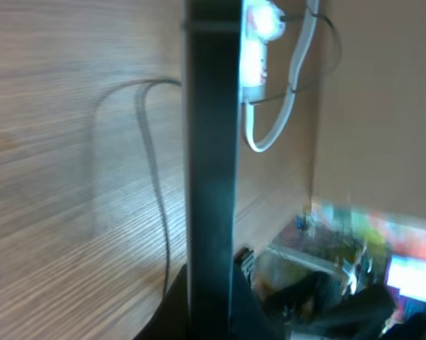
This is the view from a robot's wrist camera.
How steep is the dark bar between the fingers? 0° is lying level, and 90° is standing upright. 0 degrees
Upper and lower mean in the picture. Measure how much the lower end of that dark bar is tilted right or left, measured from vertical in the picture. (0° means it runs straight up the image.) left by 1 degree
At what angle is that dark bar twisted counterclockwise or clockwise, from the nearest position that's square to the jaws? 0 degrees
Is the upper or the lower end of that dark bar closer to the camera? upper
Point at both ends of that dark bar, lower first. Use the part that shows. <209, 338> and <213, 0>
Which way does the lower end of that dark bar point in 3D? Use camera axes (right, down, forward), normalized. (-0.01, 0.95, 0.32)
